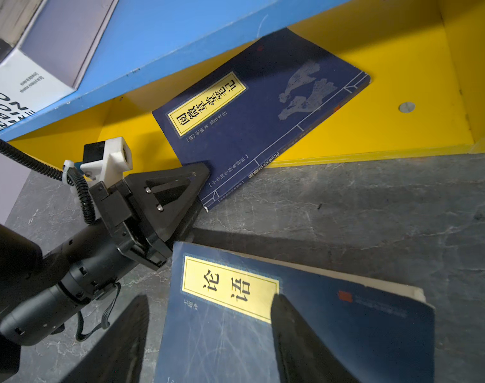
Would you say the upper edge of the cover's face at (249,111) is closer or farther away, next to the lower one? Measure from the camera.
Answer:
Farther away
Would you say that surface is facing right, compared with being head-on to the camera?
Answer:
No
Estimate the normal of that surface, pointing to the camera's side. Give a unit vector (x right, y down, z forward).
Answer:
x=-0.30, y=-0.33, z=-0.90
